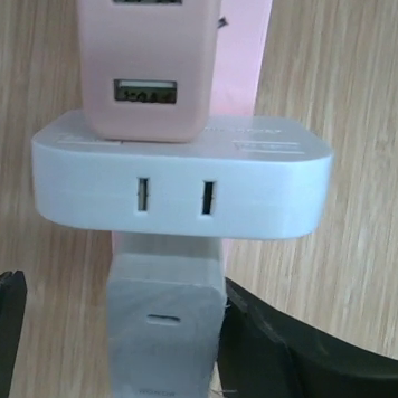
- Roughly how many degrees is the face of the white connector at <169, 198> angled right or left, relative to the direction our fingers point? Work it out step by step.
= Normal (right, down, forward): [0.03, 0.29, -0.96]
Fingers: [-0.12, -0.72, 0.69]
Result: 9° left
